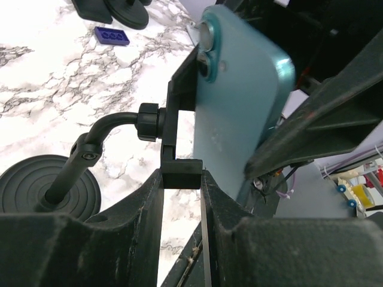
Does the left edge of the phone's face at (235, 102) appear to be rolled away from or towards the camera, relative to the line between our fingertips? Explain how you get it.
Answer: Normal (right, down, forward): [-0.90, 0.29, -0.32]
Line between the fingertips: [1.00, 0.00, -0.01]
Result: away
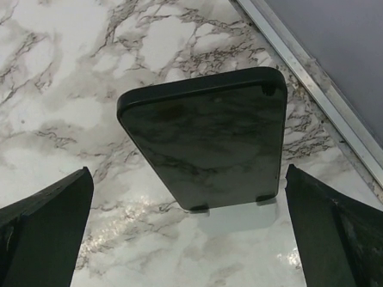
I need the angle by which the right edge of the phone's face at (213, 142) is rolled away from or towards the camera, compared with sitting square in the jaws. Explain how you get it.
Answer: Normal (right, down, forward): [0.09, 0.88, -0.47]
Line between the fingertips: [1.00, -0.01, -0.03]
Result: 5 deg away
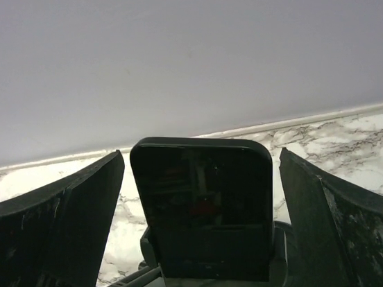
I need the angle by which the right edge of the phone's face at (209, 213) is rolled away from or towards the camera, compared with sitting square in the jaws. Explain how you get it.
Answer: Normal (right, down, forward): [-0.19, 0.48, -0.86]
Line between the fingertips: [1.00, -0.01, -0.08]
Result: 7 deg towards
